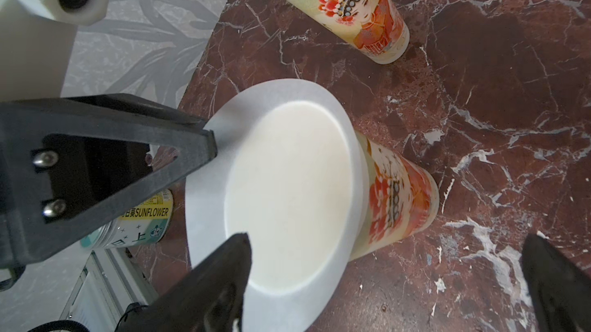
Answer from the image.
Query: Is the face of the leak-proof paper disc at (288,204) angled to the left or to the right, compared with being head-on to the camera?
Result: Left.
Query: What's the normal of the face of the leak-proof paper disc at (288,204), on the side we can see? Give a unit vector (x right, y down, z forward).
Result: (-0.70, -0.16, -0.69)
